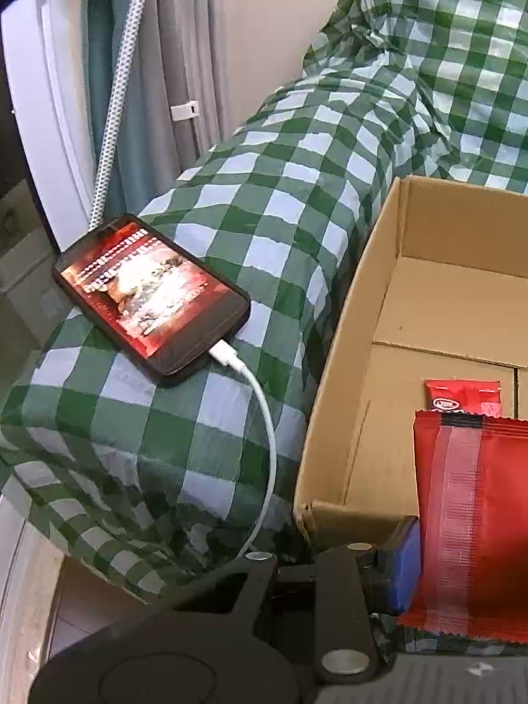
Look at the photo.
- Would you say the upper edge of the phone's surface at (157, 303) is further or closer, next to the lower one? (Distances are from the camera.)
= Further.
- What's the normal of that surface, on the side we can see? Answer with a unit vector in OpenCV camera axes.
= x=-0.04, y=-0.62, z=-0.78
